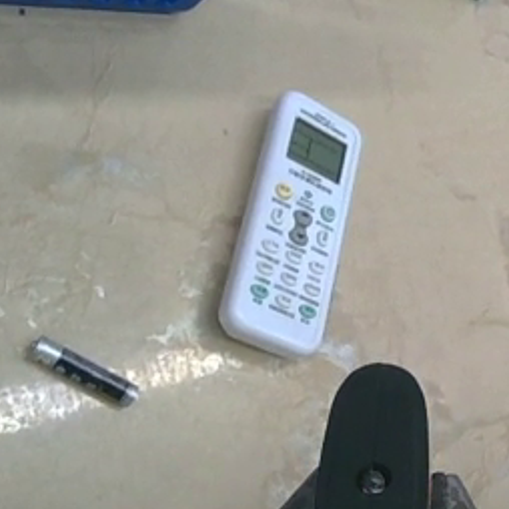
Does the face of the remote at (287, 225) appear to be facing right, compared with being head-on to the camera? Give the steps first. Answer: Normal (right, down, forward): [0.45, -0.32, -0.83]
Result: yes
